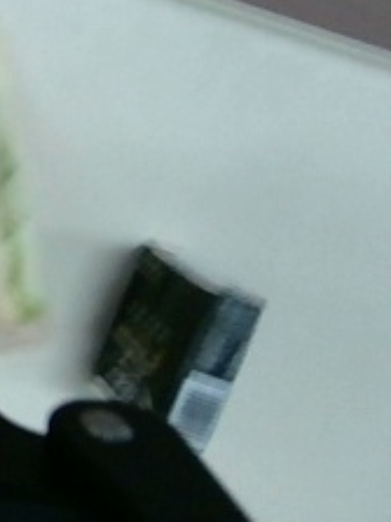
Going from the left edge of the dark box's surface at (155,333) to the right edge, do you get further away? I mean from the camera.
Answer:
No.
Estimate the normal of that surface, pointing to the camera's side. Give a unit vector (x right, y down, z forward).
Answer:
(-0.75, -0.25, -0.61)
